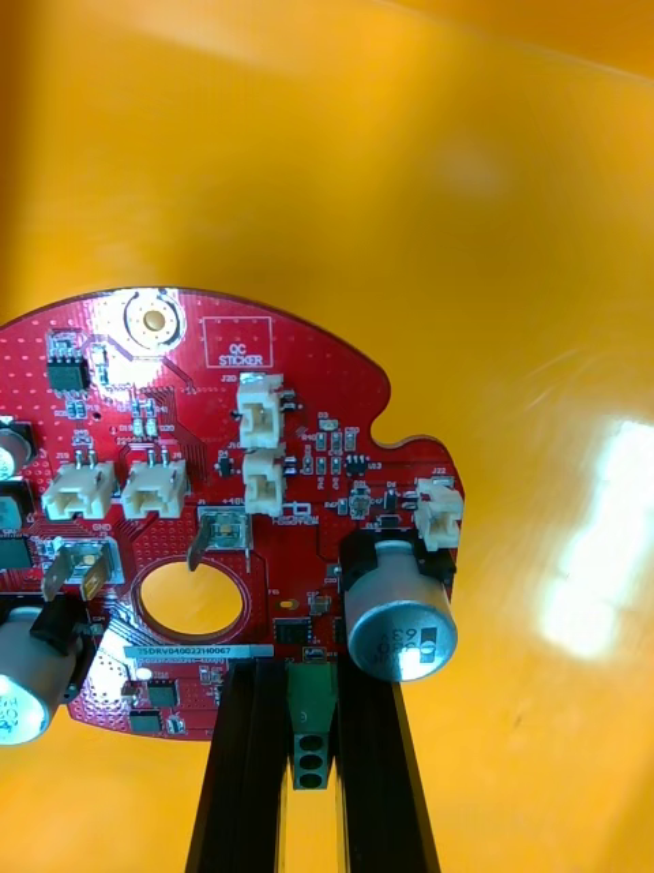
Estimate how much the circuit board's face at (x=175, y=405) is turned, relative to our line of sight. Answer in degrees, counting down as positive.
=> 20
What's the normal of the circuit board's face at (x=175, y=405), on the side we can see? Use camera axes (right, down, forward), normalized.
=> [0.05, 0.38, -0.92]
